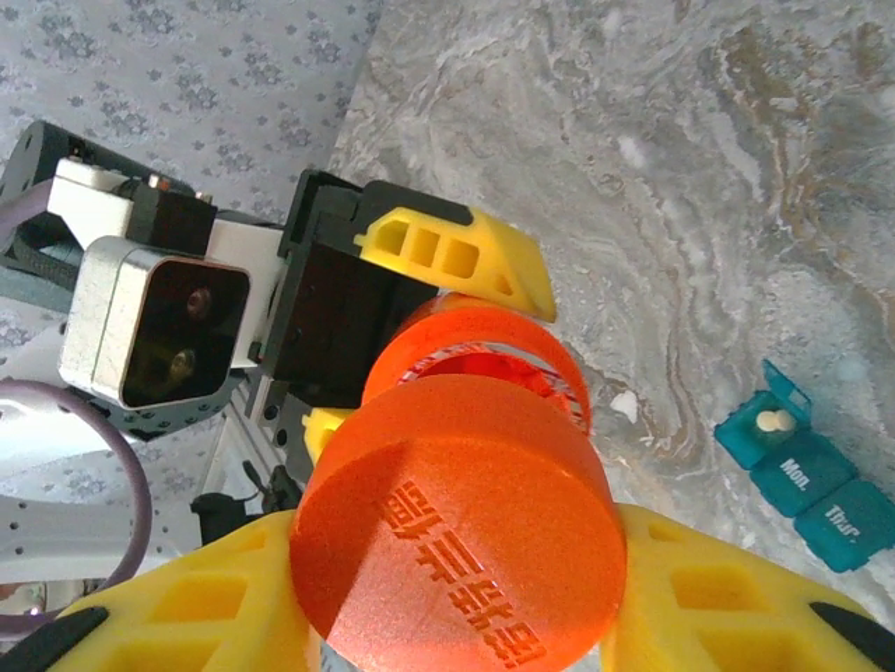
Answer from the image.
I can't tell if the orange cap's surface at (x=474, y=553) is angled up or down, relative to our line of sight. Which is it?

Down.

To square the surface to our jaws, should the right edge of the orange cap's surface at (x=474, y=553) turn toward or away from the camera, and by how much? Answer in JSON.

{"turn": "away", "degrees": 4}

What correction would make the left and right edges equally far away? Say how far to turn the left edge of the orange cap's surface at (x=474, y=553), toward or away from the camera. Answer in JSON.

{"turn": "toward", "degrees": 2}

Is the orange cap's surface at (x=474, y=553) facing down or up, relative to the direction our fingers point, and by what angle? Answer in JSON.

{"direction": "up", "degrees": 5}

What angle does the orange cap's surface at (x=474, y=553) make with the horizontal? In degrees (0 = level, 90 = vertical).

51 degrees.

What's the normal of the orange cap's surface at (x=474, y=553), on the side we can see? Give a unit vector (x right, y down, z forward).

(-0.07, 0.34, -0.94)

